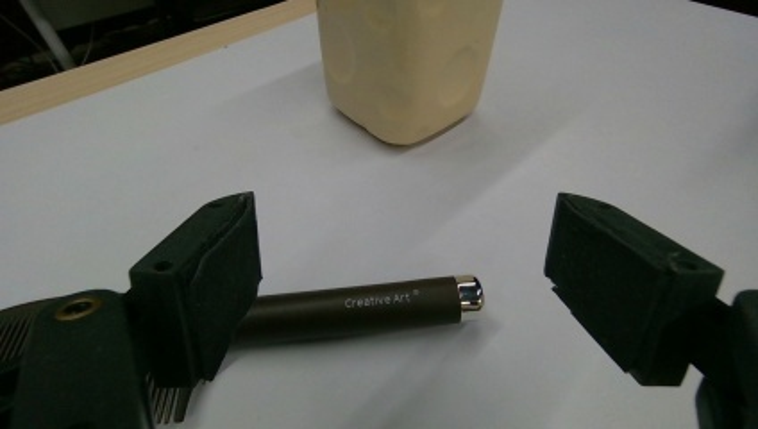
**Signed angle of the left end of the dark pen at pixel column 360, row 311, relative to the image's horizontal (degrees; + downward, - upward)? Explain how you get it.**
Ends: left column 232, row 326; right column 483, row 296
Result: 7

